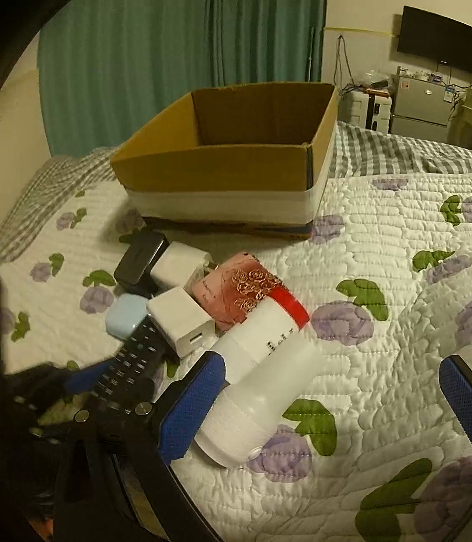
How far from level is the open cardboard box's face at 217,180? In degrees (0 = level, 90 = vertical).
86°.
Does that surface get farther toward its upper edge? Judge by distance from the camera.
No.
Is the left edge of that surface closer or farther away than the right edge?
Farther away.
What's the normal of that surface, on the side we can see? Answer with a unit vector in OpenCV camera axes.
[-0.27, 0.82, -0.50]
